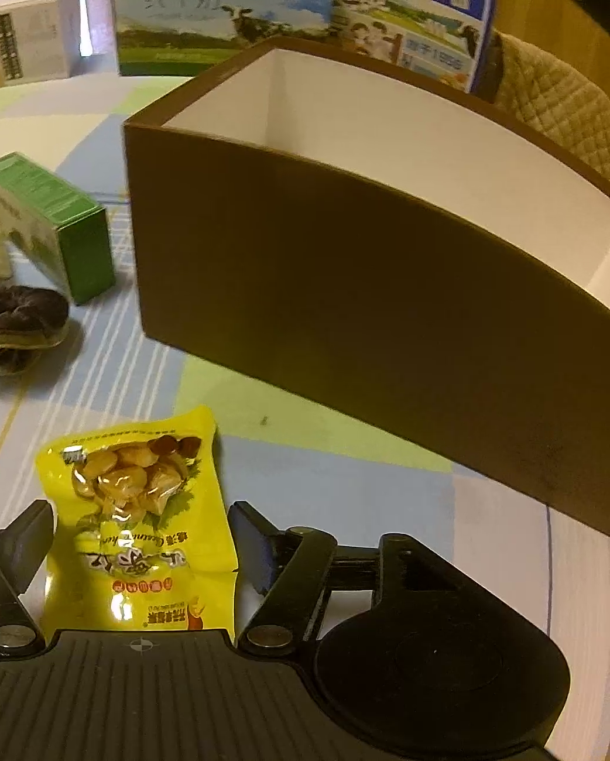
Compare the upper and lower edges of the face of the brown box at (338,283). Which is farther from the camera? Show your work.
Normal (right, down, forward): x=-0.26, y=0.75, z=-0.61
Result: the lower edge
